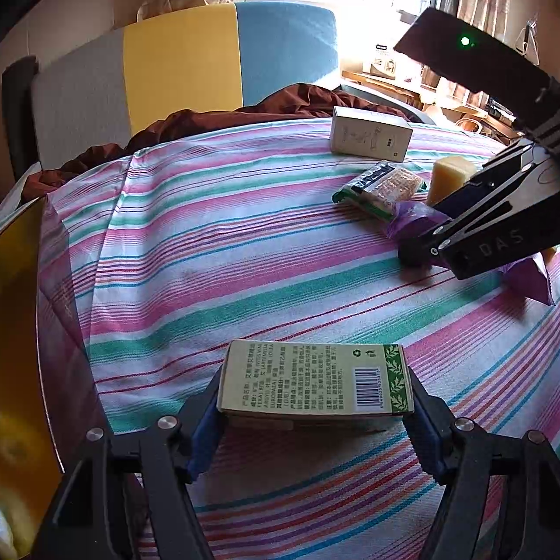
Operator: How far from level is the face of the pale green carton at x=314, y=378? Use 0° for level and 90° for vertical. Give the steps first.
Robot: Normal (right, down, forward): (-0.06, -0.72, -0.69)
Up: (-0.02, -0.64, -0.76)
Result: 6°.
